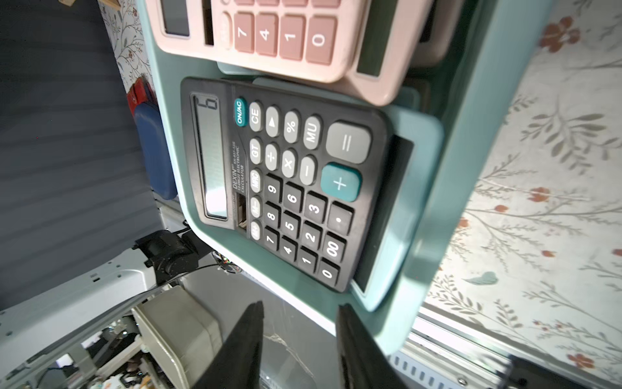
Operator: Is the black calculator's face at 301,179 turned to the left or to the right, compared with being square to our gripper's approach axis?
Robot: left
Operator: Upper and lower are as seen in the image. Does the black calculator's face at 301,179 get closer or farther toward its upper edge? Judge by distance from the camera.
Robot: closer
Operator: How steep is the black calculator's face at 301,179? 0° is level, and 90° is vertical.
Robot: 2°
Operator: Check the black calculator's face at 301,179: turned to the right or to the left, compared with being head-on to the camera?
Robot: left
